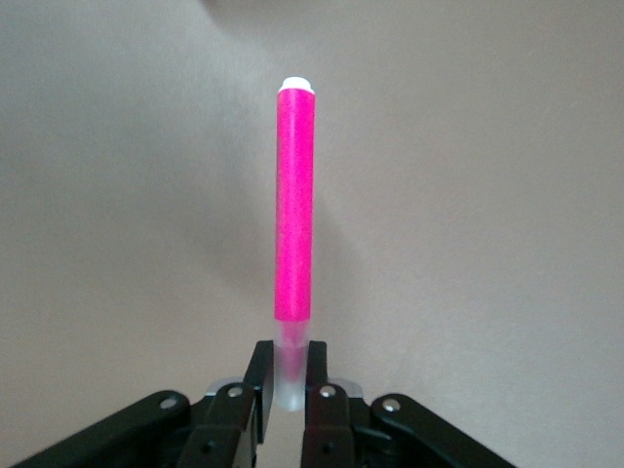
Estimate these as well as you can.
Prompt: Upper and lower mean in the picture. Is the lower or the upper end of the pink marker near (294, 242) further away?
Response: Lower.

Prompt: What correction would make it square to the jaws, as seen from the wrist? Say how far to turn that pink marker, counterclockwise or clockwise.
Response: Turn it CCW by 3 degrees.

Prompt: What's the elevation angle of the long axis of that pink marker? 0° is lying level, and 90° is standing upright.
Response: 13 degrees.

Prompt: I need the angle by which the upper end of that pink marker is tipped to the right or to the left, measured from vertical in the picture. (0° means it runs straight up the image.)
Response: Right by 1 degree.

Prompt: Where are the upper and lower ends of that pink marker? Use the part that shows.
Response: (297, 77) and (291, 410)

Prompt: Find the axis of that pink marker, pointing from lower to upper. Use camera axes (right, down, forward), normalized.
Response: [0.03, -0.98, -0.17]

